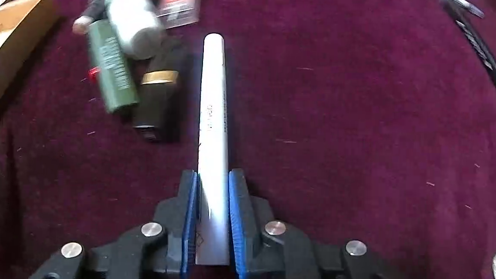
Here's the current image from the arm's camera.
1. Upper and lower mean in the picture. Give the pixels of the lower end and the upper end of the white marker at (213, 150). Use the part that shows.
(214, 266) and (213, 33)
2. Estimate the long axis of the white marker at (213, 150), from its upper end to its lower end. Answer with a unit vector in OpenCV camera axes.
(0.07, 0.88, -0.47)
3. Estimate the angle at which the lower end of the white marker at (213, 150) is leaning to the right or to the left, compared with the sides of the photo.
0°.
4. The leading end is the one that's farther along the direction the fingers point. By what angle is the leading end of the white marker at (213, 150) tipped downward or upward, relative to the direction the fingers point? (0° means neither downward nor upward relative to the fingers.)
Up by 40°.
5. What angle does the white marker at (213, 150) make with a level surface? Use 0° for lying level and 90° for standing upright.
0°.
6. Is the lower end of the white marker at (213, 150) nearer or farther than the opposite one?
Nearer.
